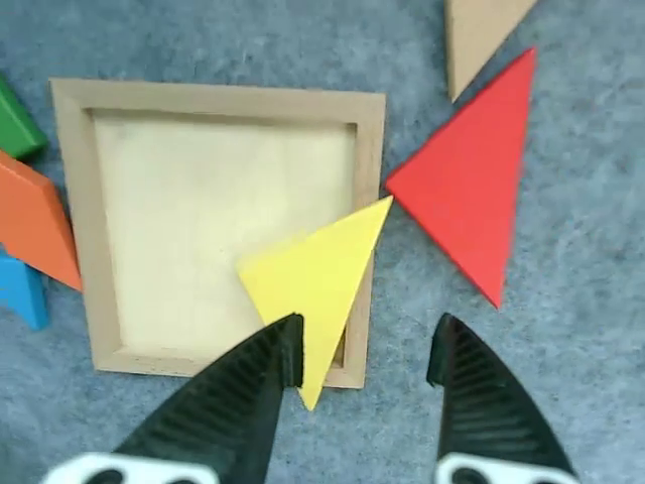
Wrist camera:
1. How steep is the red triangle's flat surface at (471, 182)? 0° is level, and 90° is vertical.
3°
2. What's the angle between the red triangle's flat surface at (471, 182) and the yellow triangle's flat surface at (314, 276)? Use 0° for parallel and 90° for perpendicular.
22°
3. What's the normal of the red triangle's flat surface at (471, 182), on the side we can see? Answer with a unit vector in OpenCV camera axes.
(-0.05, 0.26, -0.97)
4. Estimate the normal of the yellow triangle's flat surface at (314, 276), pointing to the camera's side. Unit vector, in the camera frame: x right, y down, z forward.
(-0.40, 0.14, -0.90)
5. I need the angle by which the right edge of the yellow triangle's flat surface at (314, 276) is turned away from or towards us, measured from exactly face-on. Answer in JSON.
{"direction": "towards", "degrees": 25}
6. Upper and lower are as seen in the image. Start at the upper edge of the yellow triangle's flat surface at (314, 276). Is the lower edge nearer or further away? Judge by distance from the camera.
further away
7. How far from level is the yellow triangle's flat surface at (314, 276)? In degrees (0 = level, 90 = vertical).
20°
